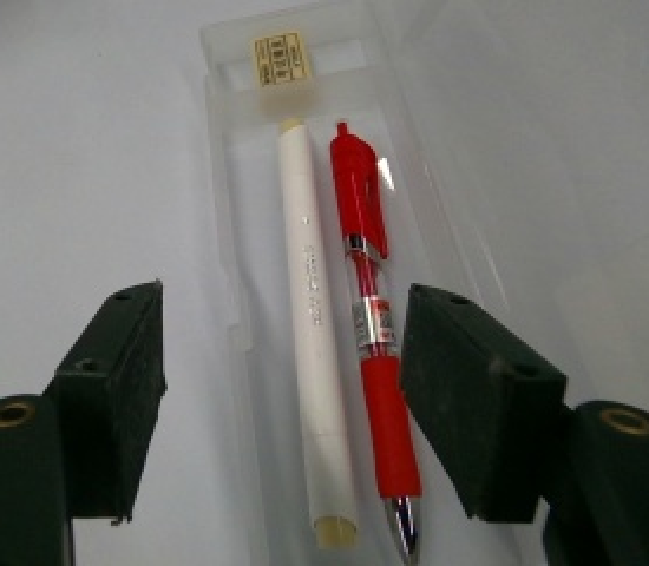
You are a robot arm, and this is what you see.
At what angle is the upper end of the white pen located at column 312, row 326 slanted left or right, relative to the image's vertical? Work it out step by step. Ends: upper column 289, row 119; lower column 336, row 548
Result: 6 deg left
